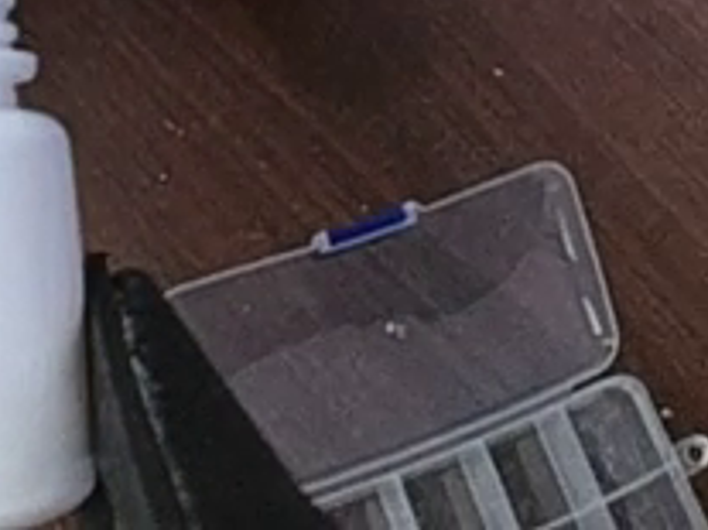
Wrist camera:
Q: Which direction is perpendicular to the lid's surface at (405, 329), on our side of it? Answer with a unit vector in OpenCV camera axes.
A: (0.18, -0.40, -0.90)
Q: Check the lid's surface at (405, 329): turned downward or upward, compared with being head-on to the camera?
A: Up.
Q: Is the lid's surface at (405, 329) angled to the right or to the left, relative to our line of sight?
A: Right.
